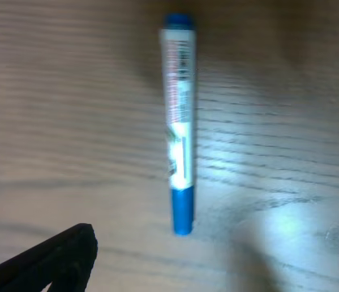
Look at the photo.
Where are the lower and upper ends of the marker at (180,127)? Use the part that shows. (183,234) and (178,13)
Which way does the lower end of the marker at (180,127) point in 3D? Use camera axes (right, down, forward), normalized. x=0.04, y=0.92, z=0.39
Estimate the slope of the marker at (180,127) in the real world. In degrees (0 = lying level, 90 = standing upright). 1°
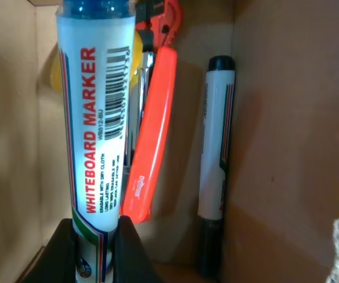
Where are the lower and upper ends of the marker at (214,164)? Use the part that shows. (206,276) and (221,55)
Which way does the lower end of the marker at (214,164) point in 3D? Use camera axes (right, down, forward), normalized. x=-0.03, y=0.98, z=0.18
